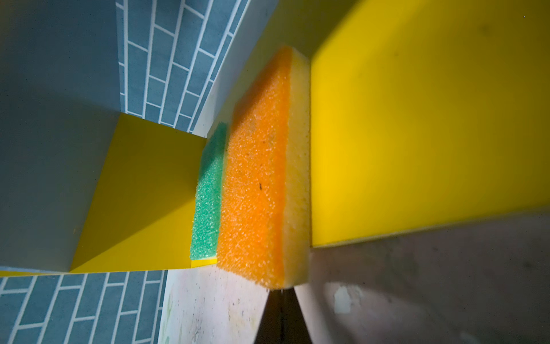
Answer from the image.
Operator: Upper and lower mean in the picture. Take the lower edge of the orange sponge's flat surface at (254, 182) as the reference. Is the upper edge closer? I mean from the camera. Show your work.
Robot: Normal (right, down, forward): x=-0.83, y=-0.22, z=-0.50
Result: no
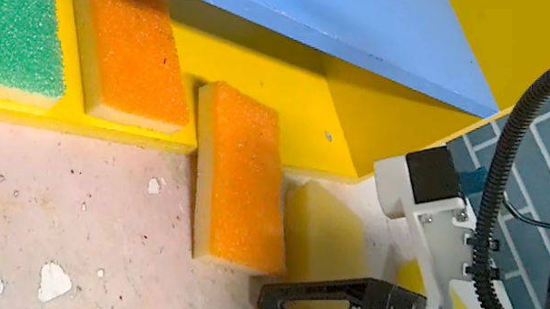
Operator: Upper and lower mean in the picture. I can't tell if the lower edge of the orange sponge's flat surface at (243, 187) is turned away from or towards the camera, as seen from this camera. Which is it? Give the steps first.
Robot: Normal (right, down, forward): x=0.75, y=-0.26, z=-0.61
Result: towards
